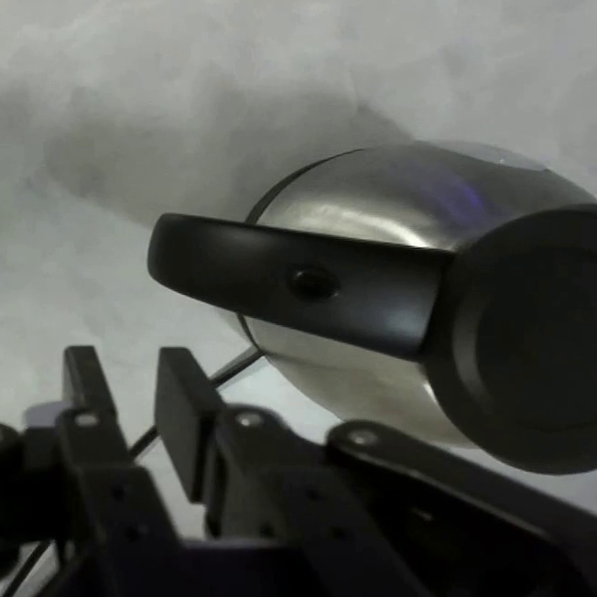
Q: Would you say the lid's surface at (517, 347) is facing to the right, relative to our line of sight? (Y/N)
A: Y
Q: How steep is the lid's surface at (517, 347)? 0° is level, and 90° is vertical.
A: 12 degrees
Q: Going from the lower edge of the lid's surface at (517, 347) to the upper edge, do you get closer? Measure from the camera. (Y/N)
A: Y
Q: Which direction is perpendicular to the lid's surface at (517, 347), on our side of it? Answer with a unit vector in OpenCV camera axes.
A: [0.39, 0.13, -0.91]
